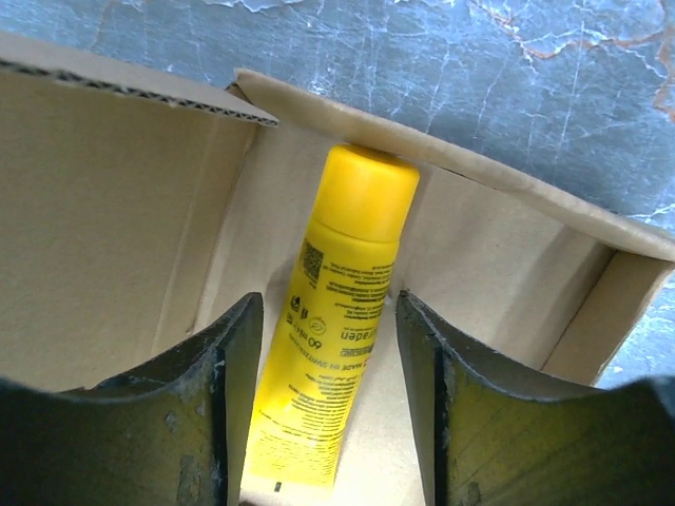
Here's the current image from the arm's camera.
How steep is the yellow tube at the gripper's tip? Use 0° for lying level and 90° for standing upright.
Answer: 0 degrees
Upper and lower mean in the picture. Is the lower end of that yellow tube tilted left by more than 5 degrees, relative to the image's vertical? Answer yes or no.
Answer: Yes
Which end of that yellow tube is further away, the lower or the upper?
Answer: The lower end
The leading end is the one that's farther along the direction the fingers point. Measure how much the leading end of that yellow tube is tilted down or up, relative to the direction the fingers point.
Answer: 58 degrees up
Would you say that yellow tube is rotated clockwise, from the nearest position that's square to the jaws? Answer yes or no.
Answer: Yes
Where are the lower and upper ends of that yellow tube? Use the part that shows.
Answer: (277, 493) and (377, 152)
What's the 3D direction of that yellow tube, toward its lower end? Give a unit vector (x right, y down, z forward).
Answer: [-0.26, 0.92, 0.31]
